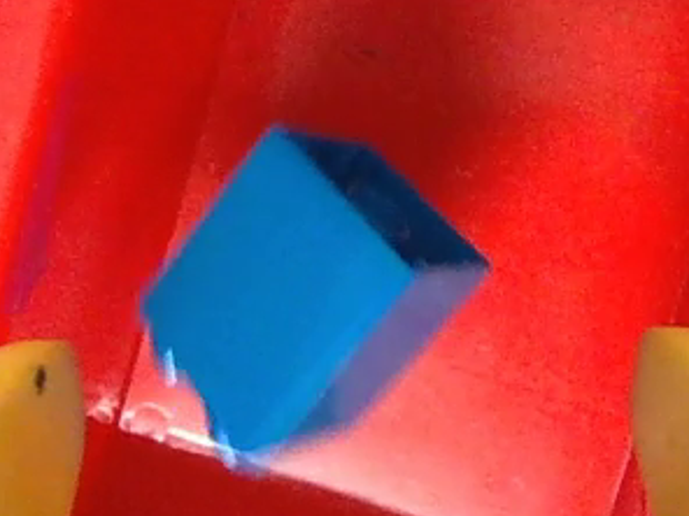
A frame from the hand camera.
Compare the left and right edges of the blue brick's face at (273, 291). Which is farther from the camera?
Left
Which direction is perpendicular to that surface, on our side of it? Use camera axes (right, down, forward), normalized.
(-0.48, -0.07, -0.88)
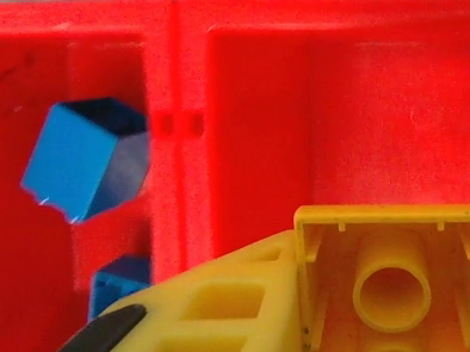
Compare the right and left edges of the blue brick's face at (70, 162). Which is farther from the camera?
Left
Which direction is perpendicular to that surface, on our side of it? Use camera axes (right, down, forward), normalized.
(-0.42, 0.25, -0.87)
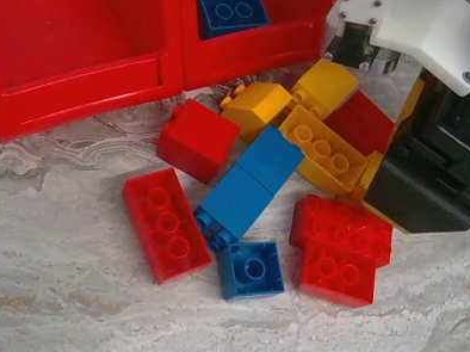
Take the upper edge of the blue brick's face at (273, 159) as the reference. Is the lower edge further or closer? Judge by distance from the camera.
Closer
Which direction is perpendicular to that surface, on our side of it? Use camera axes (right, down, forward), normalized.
(0.36, -0.40, -0.85)
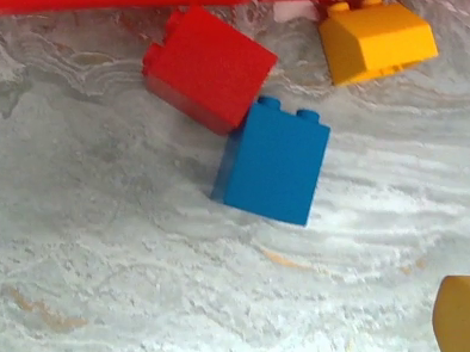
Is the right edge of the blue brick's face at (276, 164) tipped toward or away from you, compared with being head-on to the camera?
Away
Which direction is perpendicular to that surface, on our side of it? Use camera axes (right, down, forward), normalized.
(0.21, -0.03, -0.98)
